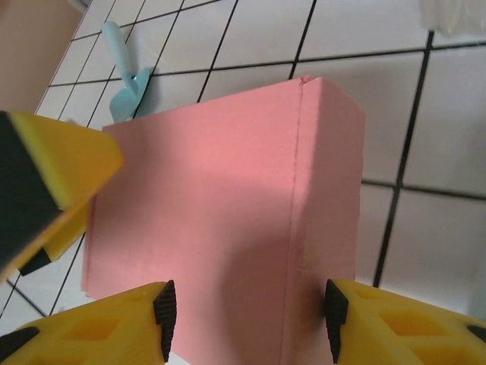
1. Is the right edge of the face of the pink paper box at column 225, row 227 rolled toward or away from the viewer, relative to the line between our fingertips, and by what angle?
40° toward.
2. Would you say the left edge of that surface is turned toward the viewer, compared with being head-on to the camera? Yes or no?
No.
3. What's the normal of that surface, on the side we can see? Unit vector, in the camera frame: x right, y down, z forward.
(-0.65, -0.11, -0.75)
